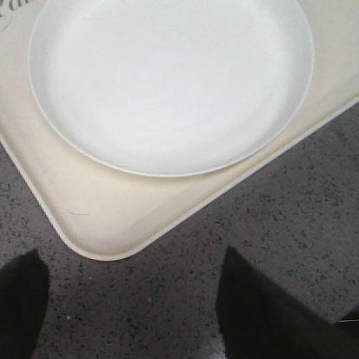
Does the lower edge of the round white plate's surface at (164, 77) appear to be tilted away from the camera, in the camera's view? No
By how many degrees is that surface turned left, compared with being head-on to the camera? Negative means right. 0
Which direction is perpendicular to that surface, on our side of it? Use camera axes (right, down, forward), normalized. (0.04, -0.38, -0.92)
